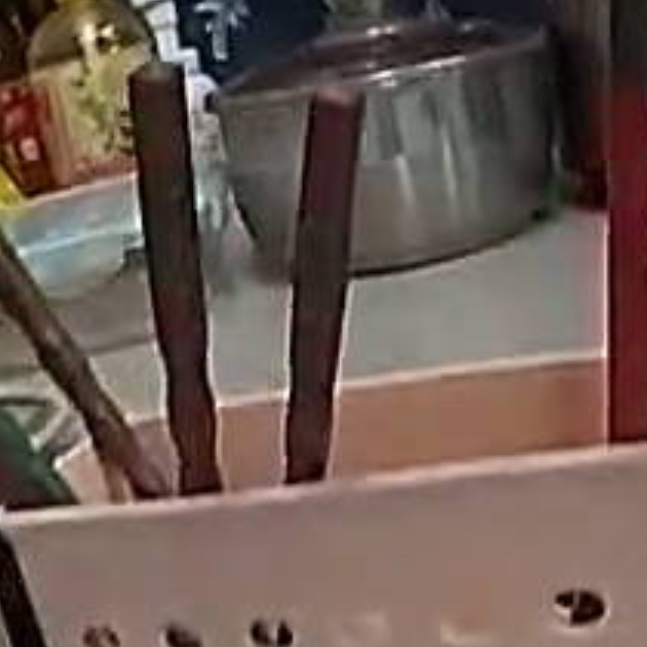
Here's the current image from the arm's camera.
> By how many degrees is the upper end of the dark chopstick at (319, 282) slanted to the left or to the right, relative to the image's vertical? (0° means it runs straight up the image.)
5° right
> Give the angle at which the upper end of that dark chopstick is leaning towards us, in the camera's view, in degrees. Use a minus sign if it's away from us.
36
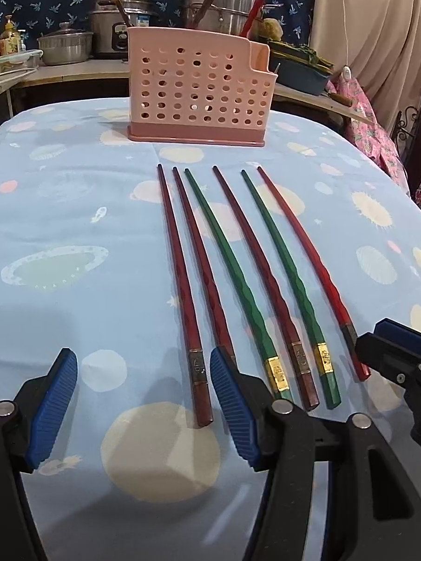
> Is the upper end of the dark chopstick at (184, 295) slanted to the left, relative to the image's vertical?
yes
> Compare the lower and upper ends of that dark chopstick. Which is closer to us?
lower
